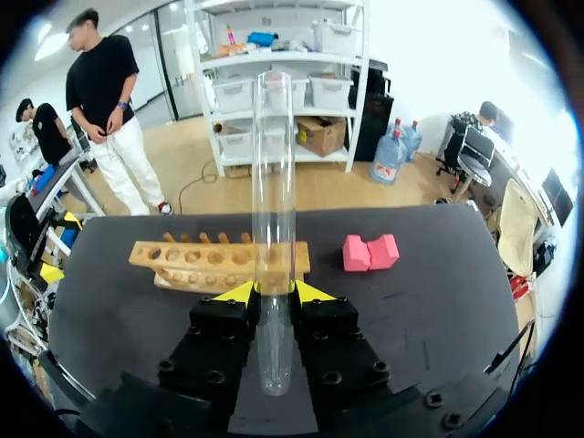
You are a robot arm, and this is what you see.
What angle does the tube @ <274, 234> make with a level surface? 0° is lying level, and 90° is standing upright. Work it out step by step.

Ends: lower <276, 395>; upper <275, 71>
Axis, upper to lower (right, down, forward): [0.00, 1.00, -0.02]
Up: [0.03, -0.64, -0.77]
Result: 38°

